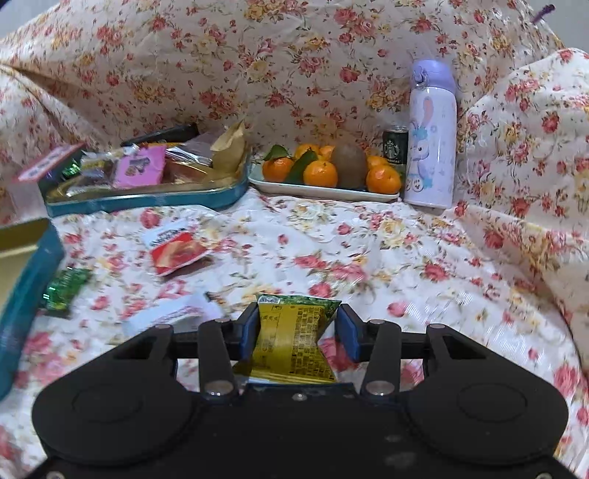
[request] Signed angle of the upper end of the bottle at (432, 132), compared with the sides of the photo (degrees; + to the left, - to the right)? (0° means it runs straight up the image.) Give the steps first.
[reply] Ends: upper (431, 59); lower (426, 206)
Result: -2
